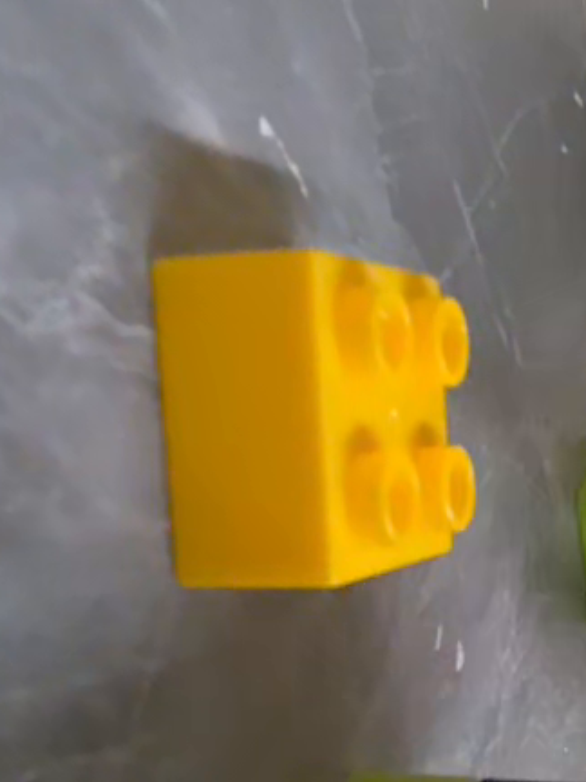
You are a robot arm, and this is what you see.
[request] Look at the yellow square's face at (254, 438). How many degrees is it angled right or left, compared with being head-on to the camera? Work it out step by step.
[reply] Normal (right, down, forward): x=-0.51, y=0.01, z=-0.86
Result: left by 32 deg
